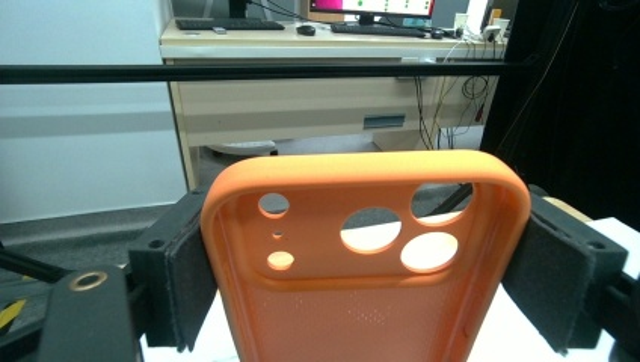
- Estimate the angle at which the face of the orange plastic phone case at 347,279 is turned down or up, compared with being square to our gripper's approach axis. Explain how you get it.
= Normal (right, down, forward): x=0.02, y=0.47, z=-0.88
Fingers: x=0.01, y=-0.32, z=0.95
Result: 10° down.
